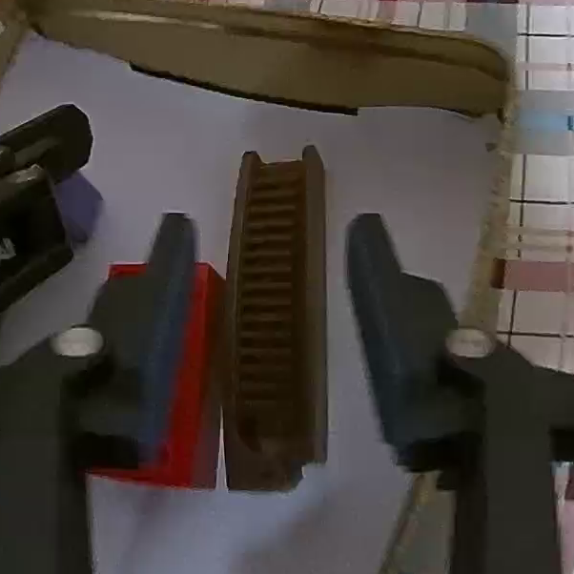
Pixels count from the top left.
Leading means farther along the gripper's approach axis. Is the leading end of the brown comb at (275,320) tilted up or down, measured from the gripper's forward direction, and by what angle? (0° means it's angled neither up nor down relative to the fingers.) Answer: 38 deg up
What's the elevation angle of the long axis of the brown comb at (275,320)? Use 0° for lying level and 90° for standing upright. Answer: 2 deg
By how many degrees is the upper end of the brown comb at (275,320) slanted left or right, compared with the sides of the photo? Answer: 1 deg right
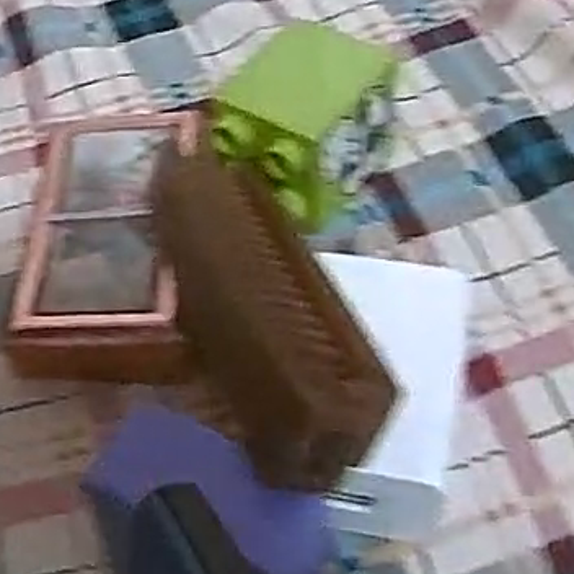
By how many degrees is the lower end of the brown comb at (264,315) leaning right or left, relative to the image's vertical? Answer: 25 deg right
